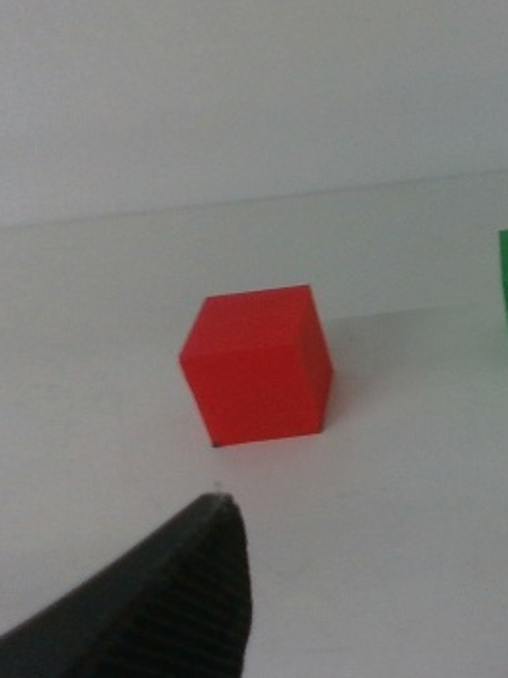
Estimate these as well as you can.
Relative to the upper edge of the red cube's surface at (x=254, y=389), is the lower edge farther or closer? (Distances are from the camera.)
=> farther
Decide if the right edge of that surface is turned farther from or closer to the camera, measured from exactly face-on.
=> closer to the camera
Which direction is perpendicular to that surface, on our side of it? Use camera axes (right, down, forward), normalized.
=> [-0.19, 0.52, -0.83]
